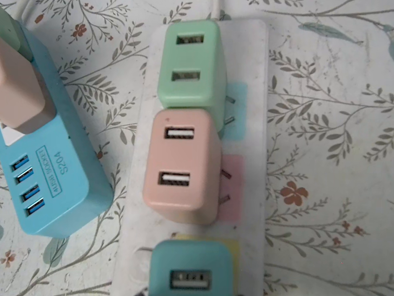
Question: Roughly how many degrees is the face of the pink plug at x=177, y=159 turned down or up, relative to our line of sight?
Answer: Up by 17 degrees.

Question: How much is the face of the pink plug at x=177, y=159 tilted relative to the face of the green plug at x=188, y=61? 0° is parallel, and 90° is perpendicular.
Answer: 2 degrees.

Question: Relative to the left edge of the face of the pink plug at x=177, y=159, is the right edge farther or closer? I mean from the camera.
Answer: Closer.

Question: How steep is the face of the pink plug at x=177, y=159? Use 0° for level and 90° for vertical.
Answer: 6 degrees.

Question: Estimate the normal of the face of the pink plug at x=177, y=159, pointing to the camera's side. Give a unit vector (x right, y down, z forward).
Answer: [-0.08, -0.32, -0.94]

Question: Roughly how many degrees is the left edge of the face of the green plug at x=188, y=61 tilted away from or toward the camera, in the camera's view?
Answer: Away by 6 degrees.

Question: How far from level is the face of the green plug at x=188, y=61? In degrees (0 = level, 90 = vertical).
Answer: 7 degrees.

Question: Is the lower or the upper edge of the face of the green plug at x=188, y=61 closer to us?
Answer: Lower.

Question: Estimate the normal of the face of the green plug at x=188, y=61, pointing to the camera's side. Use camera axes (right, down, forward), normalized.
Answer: [-0.06, -0.32, -0.95]

